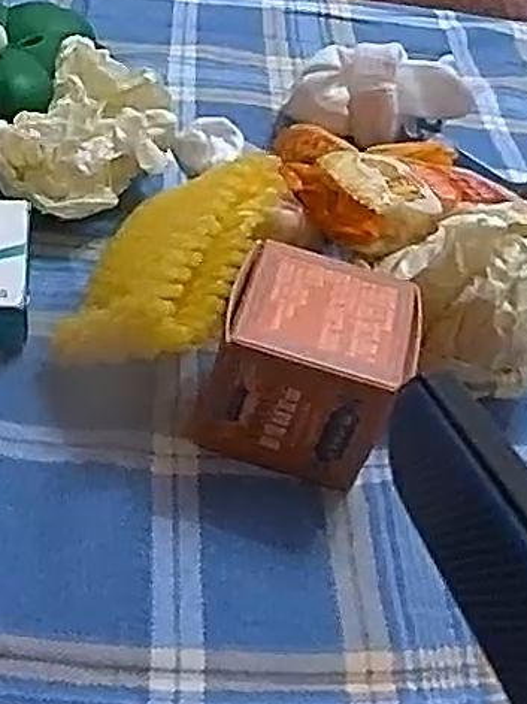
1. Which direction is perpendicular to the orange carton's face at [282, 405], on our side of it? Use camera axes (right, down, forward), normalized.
(-0.23, 0.66, -0.72)
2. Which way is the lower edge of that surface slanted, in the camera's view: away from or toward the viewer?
Away.
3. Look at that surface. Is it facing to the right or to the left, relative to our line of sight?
Left.
